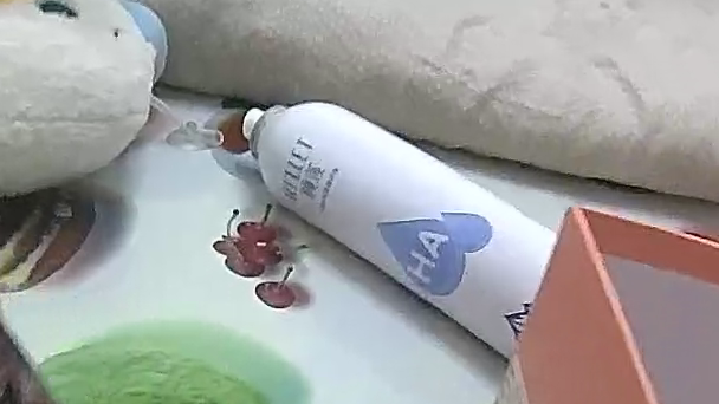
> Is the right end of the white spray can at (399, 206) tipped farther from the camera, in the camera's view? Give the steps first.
Ends: right (544, 308); left (248, 112)
Axis, left to right (right, down, forward): x=0.74, y=0.48, z=-0.47
Result: no
